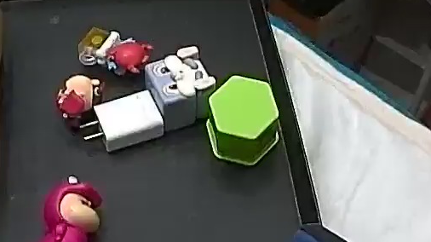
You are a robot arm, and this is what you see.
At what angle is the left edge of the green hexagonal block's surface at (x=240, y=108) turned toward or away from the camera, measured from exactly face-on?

2° toward

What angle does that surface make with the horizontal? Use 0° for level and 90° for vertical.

15°

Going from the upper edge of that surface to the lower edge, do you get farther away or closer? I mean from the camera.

closer

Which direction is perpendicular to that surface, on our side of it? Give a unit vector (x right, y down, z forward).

[-0.01, -0.43, -0.90]

